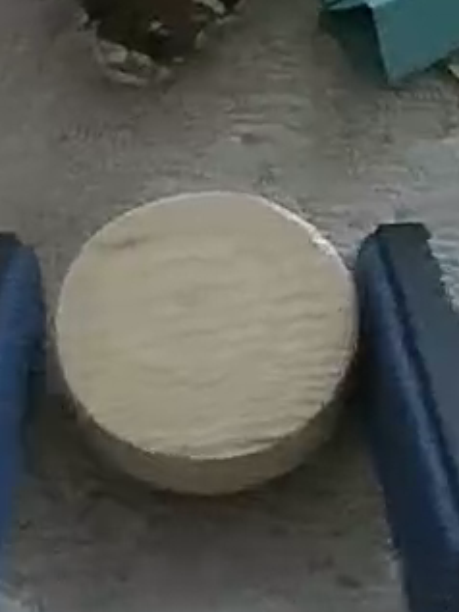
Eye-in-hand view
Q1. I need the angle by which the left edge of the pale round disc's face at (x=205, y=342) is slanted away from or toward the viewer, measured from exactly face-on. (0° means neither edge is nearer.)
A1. 3 degrees away

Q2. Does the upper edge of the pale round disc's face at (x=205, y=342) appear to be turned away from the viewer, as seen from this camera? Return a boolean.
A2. true

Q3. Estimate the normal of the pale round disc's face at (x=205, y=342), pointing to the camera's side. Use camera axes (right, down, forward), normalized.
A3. (-0.04, -0.40, -0.92)

